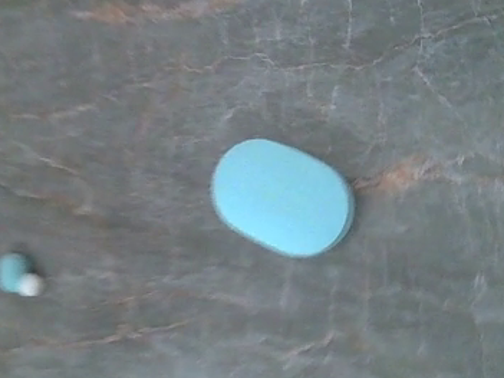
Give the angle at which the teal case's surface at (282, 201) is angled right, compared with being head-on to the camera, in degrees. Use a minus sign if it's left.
-17
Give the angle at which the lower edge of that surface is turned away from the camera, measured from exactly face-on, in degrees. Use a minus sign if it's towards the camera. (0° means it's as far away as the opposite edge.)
0
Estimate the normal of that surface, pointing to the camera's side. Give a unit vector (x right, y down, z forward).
[-0.35, -0.02, -0.94]
